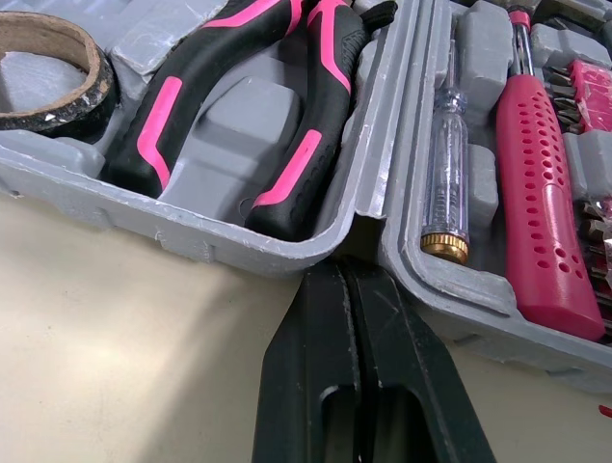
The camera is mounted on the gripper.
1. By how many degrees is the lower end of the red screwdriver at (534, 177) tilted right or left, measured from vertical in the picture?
7 deg right
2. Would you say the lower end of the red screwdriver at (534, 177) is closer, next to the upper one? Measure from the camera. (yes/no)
yes
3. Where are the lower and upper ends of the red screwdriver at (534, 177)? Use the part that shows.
(554, 339) and (512, 9)
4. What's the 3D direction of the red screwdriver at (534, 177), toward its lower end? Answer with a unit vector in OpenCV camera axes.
[-0.23, 0.81, -0.54]
